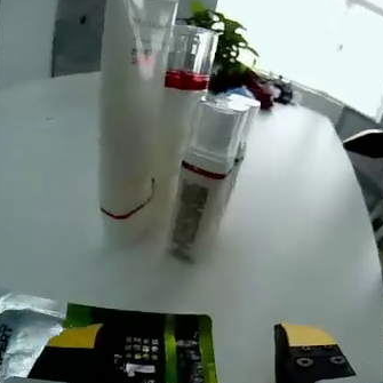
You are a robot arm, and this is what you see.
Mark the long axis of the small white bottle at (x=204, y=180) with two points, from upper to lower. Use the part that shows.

(x=222, y=102) and (x=186, y=259)

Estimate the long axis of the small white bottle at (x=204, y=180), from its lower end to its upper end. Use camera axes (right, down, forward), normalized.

[0.17, -0.86, -0.49]

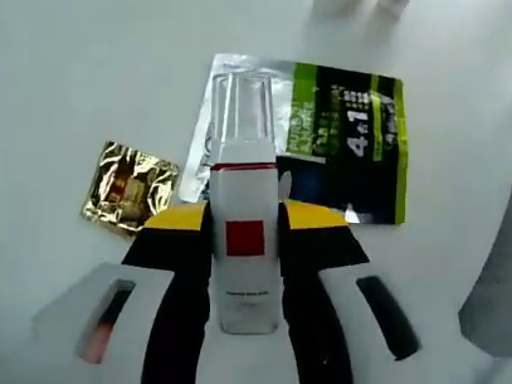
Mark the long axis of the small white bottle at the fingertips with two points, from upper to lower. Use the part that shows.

(x=243, y=72) and (x=246, y=334)

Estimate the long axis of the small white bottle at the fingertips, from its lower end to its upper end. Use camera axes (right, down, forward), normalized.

[-0.02, -1.00, 0.01]

